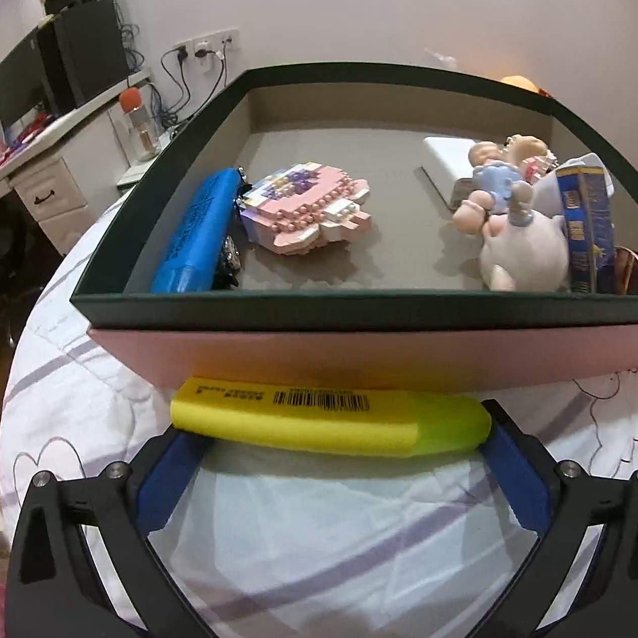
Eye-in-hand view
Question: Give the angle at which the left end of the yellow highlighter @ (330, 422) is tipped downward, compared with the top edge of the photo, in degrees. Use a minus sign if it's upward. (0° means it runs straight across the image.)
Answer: -4

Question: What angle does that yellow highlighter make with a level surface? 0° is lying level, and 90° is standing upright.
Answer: 4 deg.

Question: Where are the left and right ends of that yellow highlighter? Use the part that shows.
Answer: (171, 400) and (491, 423)

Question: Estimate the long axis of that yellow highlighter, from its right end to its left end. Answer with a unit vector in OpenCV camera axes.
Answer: [-1.00, -0.08, 0.04]

